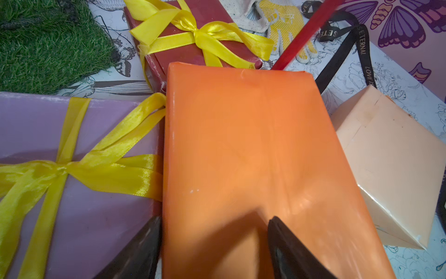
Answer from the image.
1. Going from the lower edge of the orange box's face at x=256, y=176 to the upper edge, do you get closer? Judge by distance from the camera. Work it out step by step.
Normal (right, down, forward): x=0.22, y=-0.37, z=-0.90
Result: no
